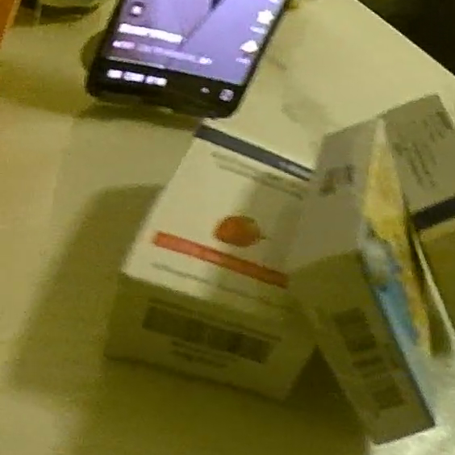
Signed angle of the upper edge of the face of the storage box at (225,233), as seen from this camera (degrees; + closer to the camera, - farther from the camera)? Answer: -51
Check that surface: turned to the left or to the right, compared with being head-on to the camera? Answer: to the right
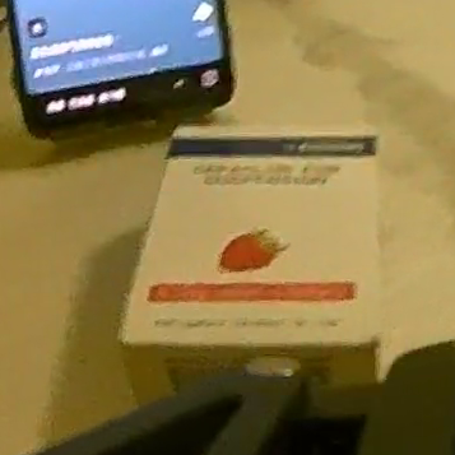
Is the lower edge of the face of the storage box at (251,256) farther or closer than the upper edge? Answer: closer
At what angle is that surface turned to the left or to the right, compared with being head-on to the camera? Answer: 9 degrees to the left
